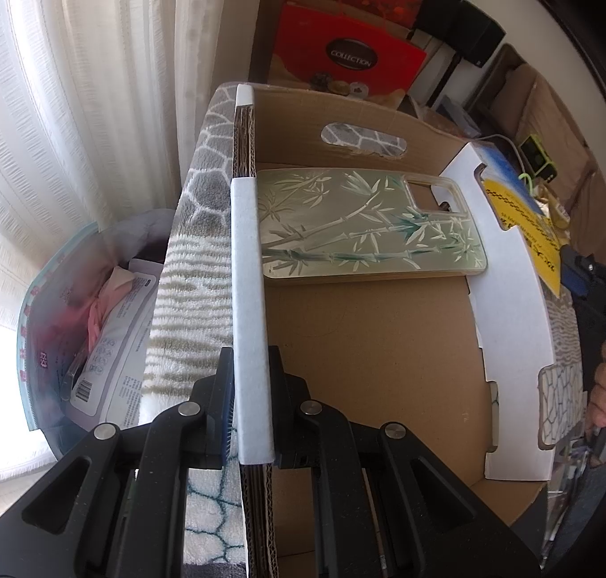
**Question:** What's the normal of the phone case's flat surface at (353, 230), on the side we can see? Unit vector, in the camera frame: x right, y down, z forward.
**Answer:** (0.18, -0.31, -0.93)

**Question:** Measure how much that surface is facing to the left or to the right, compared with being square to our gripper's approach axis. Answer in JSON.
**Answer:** {"direction": "left", "degrees": 2}

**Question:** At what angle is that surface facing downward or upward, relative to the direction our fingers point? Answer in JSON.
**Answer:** {"direction": "up", "degrees": 34}

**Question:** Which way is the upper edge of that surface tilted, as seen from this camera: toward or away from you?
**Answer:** Away

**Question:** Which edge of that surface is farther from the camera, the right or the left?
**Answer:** Right

